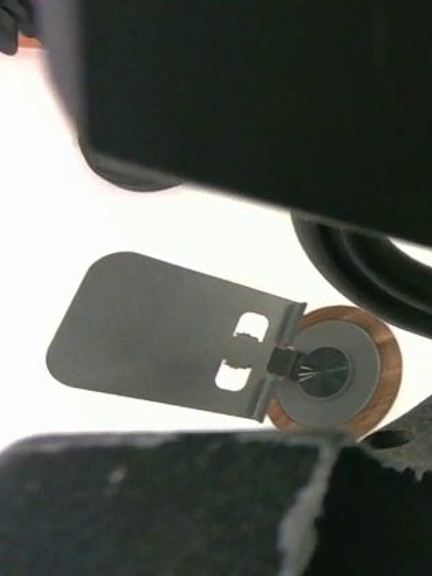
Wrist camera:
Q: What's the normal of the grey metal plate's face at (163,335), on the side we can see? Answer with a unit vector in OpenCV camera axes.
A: x=0.19, y=-0.01, z=-0.98
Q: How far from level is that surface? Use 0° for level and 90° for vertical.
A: 48 deg
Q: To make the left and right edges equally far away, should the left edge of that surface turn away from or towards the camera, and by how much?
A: Turn it away from the camera by 8 deg
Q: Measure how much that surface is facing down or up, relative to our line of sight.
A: Down by 3 deg
